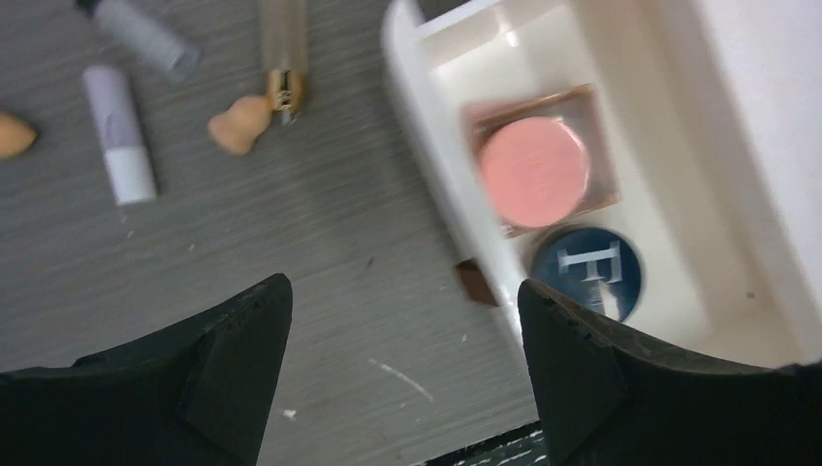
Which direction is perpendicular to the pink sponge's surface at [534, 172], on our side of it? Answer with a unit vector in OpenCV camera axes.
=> x=0.07, y=0.11, z=-0.99
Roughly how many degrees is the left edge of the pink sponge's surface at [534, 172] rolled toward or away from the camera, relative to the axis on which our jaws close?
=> 4° toward the camera.
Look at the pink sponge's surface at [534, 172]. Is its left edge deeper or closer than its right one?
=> Closer.
